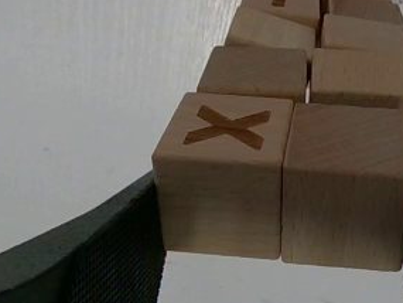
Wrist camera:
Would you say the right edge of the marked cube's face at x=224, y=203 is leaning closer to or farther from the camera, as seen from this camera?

closer

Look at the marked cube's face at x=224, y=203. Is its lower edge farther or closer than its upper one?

farther

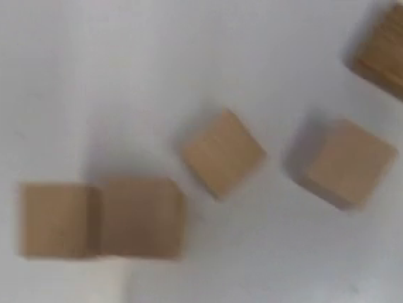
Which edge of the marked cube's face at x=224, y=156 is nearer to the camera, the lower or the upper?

lower

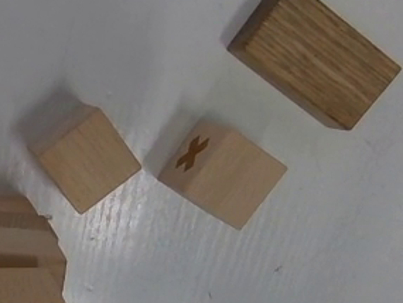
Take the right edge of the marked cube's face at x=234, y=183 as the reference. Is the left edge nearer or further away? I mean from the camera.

nearer

